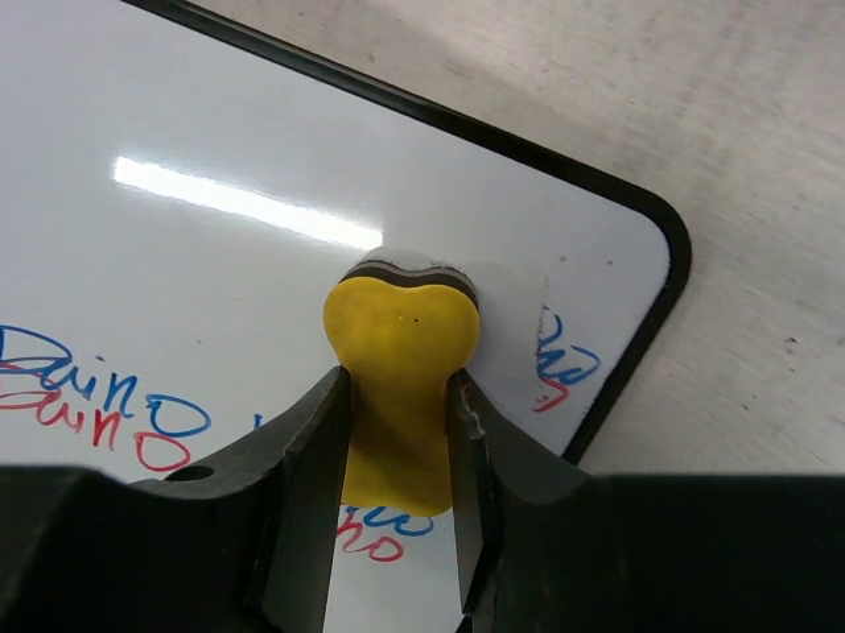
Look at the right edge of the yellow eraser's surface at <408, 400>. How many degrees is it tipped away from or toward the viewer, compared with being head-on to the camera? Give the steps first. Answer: Normal (right, down, forward): (-0.08, 0.38, -0.92)
Result: toward by 7 degrees
